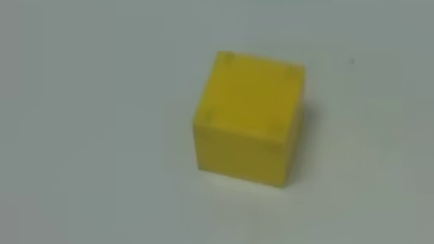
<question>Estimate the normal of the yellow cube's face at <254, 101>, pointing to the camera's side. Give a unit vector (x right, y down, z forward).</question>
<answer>x=-0.04, y=-0.54, z=-0.84</answer>
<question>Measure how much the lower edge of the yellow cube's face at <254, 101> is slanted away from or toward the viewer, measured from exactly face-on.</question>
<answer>34 degrees toward</answer>
